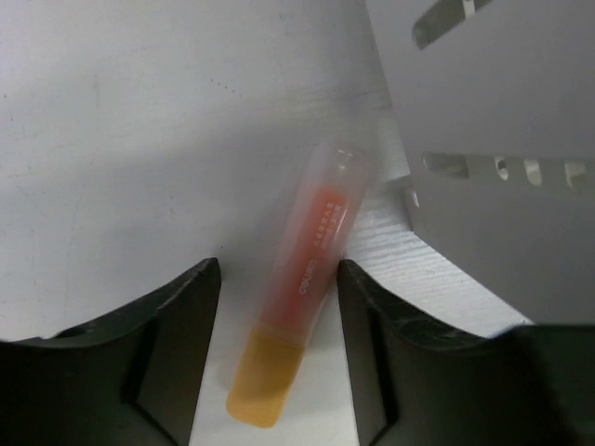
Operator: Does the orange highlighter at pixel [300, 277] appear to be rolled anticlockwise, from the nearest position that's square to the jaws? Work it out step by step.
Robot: Ends: upper [345, 143]; lower [251, 425]
Axis, lower to upper (right, down, forward): [0.31, -0.95, -0.05]
Fingers: [0.00, -0.77, 0.64]
Result: no
